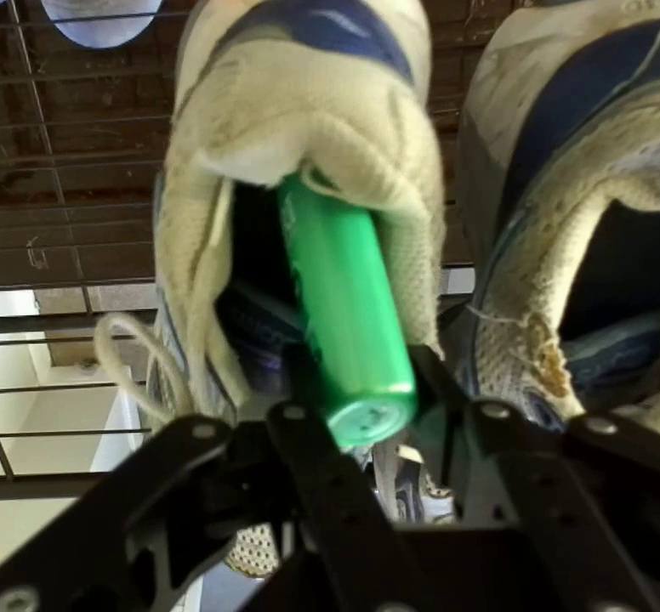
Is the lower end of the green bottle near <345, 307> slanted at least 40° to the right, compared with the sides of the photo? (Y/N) N
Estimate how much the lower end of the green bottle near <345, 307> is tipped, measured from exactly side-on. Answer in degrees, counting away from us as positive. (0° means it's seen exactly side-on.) -27
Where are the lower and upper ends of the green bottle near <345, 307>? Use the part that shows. <384, 447> and <308, 170>
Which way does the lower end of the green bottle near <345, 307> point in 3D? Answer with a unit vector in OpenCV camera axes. (0.23, 0.87, -0.43)
